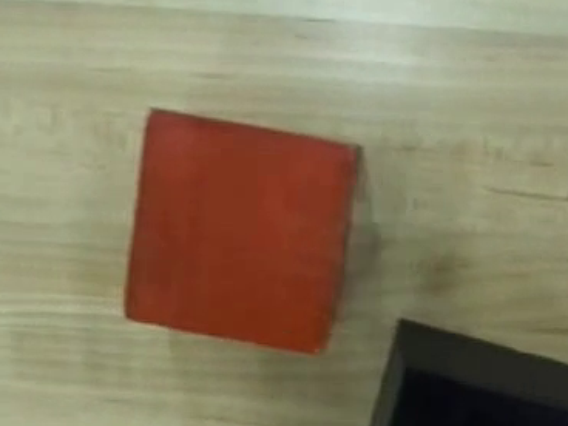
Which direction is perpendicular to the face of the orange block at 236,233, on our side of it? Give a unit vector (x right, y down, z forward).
[-0.13, 0.07, -0.99]
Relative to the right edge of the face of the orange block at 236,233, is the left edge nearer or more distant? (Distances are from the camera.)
more distant
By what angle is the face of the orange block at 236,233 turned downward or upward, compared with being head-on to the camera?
downward by 5°
